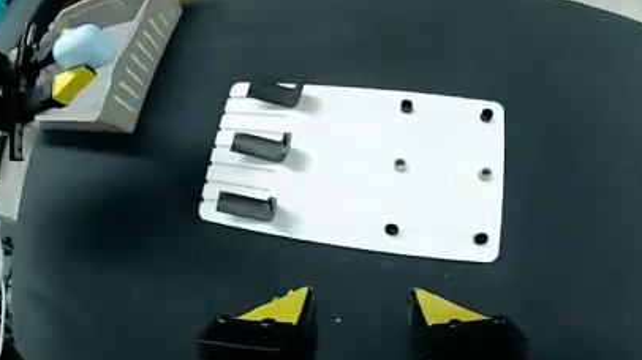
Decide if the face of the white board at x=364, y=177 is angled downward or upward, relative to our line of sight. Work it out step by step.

Normal (right, down, forward): [-0.23, -0.24, -0.94]
Result: Up

